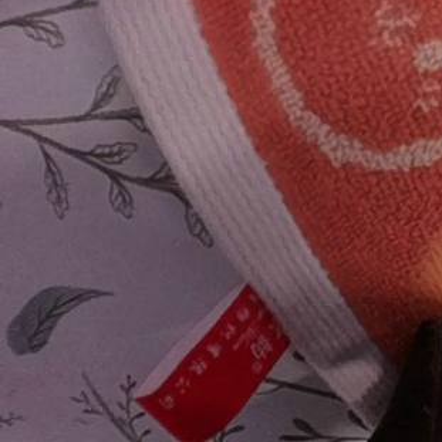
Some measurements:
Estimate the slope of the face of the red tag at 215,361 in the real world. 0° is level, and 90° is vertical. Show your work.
Normal (right, down, forward): (-0.03, 0.26, -0.97)
Up: (-0.10, 0.31, -0.94)
Result: 5°.
